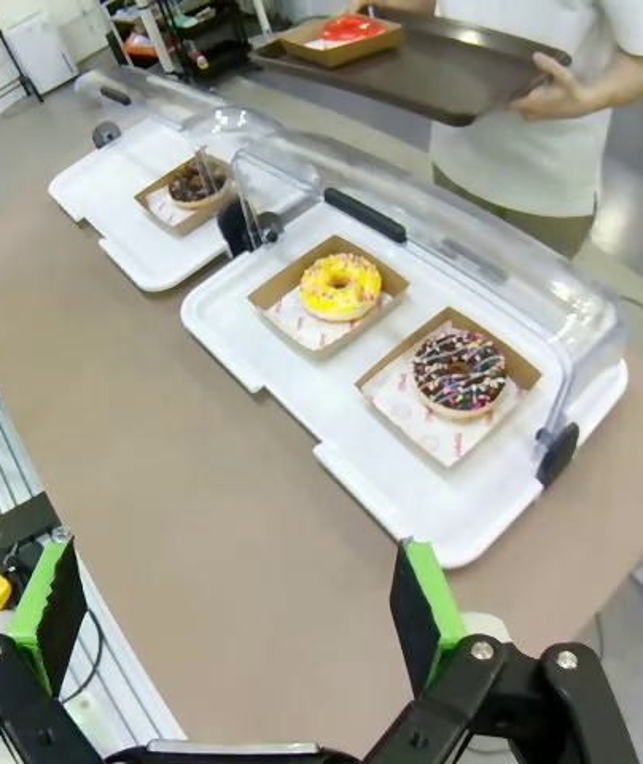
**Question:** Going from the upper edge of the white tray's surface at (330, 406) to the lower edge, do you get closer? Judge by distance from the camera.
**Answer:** yes

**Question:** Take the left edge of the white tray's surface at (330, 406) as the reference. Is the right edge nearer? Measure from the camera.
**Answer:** yes

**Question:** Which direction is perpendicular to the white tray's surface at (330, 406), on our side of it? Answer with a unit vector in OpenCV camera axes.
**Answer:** [-0.19, -0.51, -0.84]

